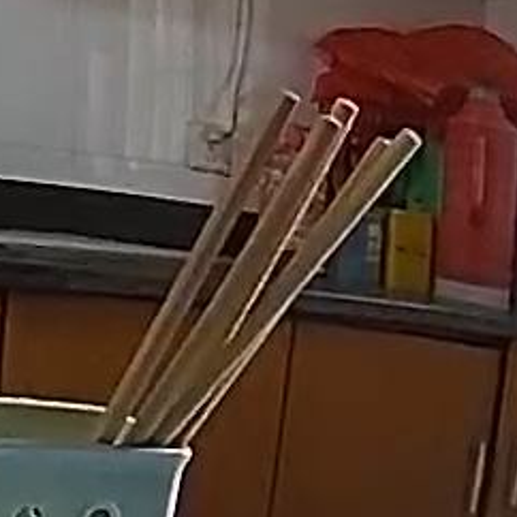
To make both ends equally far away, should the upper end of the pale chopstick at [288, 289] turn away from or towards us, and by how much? turn it away from us by 9 degrees
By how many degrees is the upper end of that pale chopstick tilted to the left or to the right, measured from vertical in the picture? to the right by 37 degrees
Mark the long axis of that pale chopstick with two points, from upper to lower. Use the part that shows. [406, 127] and [164, 450]
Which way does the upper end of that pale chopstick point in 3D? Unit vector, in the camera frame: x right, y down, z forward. (0.60, -0.78, -0.15)
